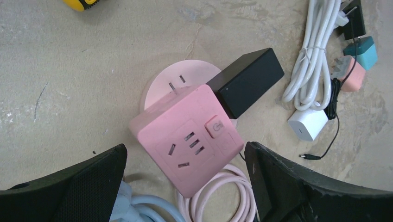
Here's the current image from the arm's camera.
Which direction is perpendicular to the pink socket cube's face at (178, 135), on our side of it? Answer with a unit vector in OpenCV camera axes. (0.37, 0.05, -0.93)
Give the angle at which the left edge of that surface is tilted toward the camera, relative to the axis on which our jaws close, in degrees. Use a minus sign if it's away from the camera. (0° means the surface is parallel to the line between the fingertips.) 22
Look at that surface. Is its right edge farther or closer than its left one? farther
